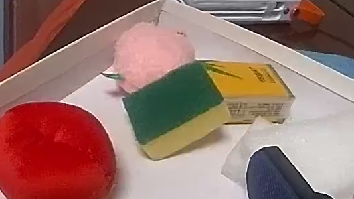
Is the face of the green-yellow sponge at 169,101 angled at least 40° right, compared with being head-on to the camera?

No

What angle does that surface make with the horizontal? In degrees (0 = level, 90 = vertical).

33°

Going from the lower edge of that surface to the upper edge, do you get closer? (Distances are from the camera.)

No

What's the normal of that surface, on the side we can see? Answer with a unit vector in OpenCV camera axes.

(-0.22, -0.49, -0.85)

